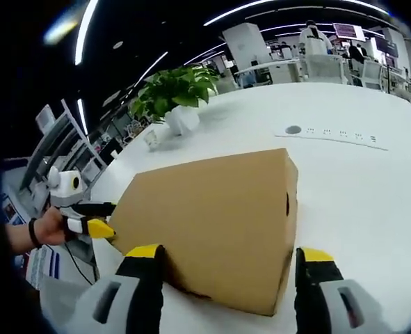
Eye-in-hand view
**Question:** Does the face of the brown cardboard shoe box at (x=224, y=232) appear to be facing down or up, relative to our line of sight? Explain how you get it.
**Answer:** Normal (right, down, forward): (-0.46, -0.72, -0.52)
Result: up

